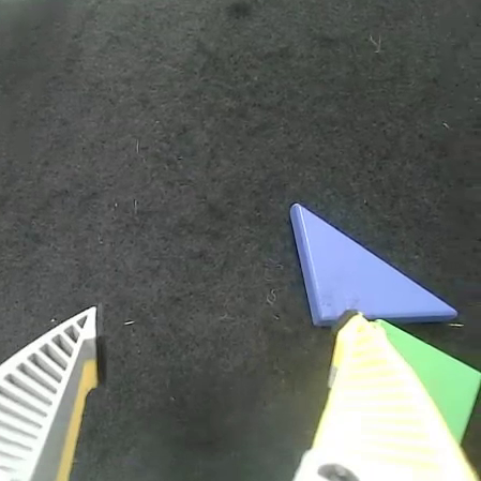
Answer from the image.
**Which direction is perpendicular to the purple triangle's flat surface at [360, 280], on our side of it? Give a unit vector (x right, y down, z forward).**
x=0.17, y=-0.44, z=-0.88

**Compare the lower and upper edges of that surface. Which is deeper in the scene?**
Upper.

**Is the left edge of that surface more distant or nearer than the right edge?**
Nearer.

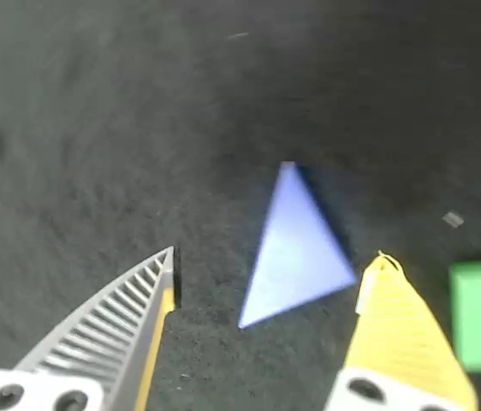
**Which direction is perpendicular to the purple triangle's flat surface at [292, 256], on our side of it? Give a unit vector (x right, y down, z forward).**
x=-0.22, y=0.24, z=-0.95

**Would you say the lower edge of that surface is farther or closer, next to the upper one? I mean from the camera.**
Farther.

